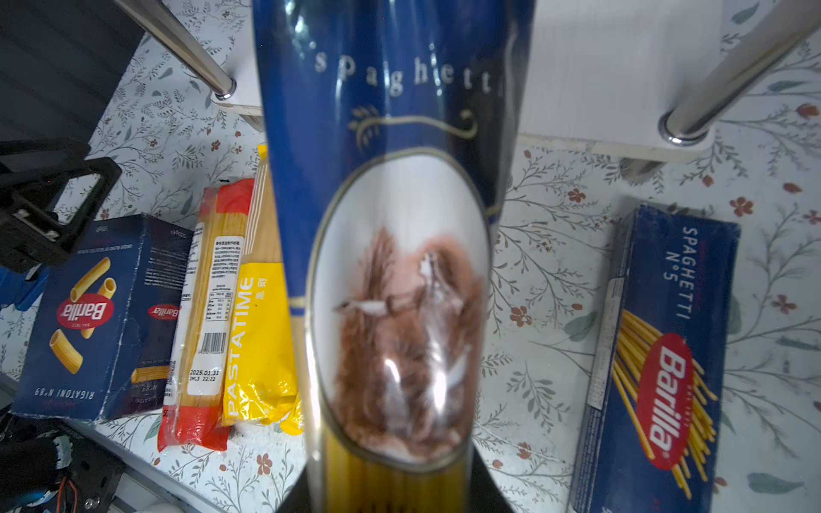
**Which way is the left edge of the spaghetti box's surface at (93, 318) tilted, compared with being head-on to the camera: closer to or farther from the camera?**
Farther.

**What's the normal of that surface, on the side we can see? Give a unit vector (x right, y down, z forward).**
[-0.22, -0.21, -0.95]

